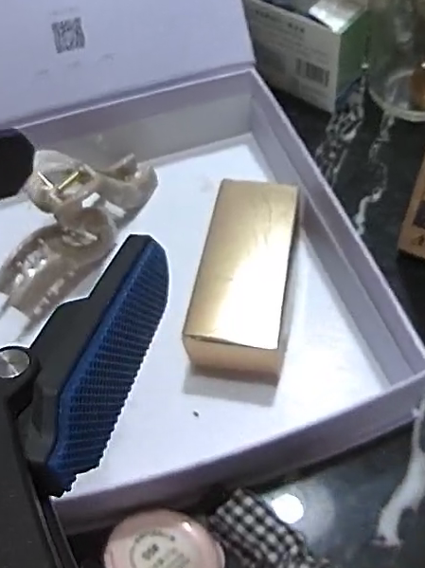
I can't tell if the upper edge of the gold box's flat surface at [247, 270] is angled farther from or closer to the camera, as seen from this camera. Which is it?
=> farther from the camera
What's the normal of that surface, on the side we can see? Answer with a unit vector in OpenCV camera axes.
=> x=-0.14, y=-0.52, z=-0.85
